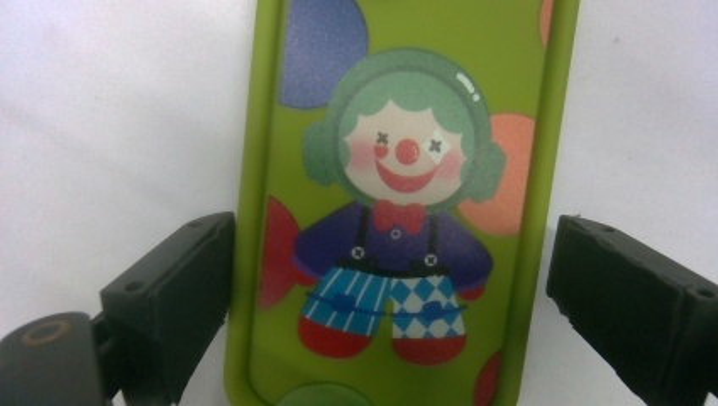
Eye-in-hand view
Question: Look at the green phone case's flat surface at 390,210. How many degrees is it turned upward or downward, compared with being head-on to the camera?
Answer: downward by 5°

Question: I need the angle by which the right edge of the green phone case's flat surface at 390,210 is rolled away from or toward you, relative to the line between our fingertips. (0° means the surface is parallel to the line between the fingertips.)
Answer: away from me by 3°

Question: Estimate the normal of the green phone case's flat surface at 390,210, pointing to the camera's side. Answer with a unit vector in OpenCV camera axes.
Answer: (0.06, 0.06, -1.00)

